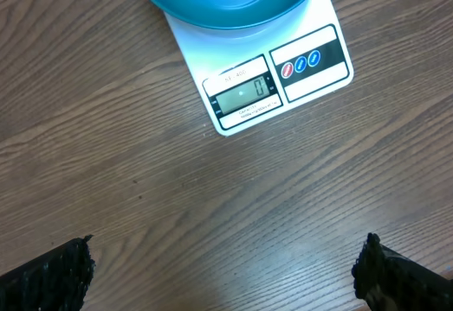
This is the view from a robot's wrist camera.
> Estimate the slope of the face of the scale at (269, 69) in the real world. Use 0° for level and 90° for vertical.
5°
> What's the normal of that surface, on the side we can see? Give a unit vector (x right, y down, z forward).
x=-0.01, y=0.21, z=-0.98
